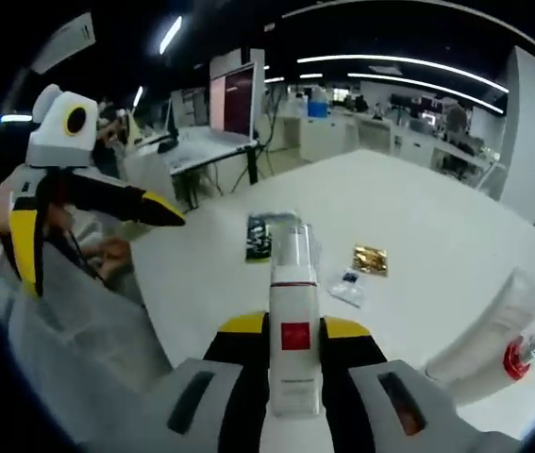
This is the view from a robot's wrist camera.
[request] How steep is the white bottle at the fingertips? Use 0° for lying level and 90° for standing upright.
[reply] 23 degrees
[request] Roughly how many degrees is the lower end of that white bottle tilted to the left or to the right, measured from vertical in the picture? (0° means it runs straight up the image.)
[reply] to the right by 1 degree
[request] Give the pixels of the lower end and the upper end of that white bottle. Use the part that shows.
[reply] [296, 416] and [294, 224]
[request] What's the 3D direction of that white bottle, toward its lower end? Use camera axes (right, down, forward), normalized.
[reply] x=-0.06, y=0.85, z=-0.52
